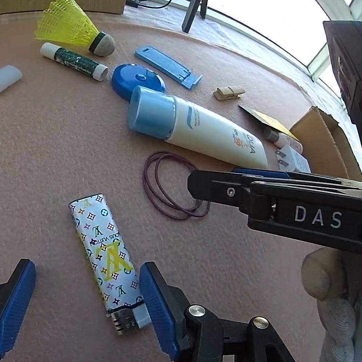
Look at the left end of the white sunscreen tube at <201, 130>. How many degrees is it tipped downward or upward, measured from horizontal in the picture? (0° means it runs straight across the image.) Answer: Up by 22 deg
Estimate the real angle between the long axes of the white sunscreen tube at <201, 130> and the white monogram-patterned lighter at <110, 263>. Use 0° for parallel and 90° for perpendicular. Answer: 62 deg
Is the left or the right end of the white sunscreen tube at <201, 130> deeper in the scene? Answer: Right
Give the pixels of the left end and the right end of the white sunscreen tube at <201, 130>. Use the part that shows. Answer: <128, 106> and <270, 163>
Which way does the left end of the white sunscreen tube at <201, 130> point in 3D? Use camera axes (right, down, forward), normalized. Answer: (-0.86, -0.23, -0.46)
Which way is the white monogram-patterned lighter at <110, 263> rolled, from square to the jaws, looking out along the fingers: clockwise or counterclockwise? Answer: CCW
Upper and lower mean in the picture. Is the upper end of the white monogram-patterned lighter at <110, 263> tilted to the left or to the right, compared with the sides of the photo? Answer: Left
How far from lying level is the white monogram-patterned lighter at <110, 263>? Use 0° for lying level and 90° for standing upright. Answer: 1 deg
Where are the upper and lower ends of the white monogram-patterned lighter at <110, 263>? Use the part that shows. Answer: <86, 196> and <134, 330>
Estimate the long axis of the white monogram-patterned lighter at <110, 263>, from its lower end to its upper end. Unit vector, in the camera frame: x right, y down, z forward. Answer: (-0.43, -0.87, 0.22)
